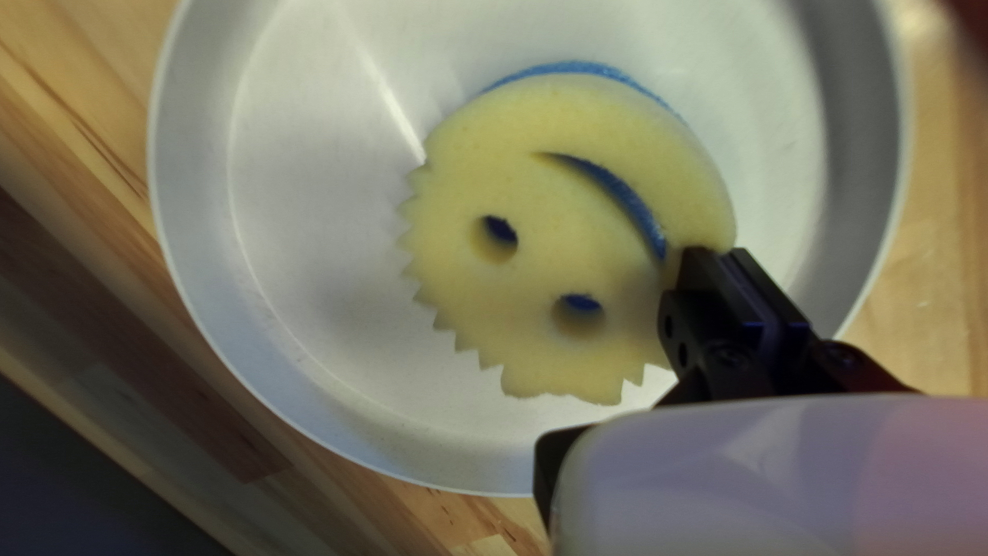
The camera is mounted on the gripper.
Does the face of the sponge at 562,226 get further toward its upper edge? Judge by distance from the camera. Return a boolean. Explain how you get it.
Normal (right, down, forward): x=-0.33, y=0.48, z=-0.81
Result: false
